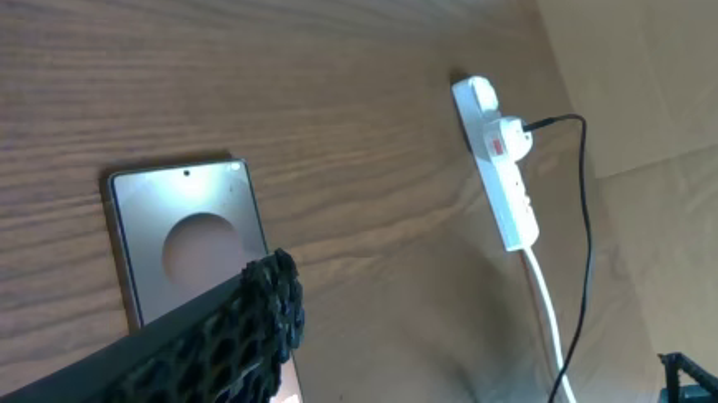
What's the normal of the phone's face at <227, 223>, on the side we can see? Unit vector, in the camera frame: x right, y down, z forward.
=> (0.77, -0.18, -0.62)
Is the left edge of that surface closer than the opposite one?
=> Yes
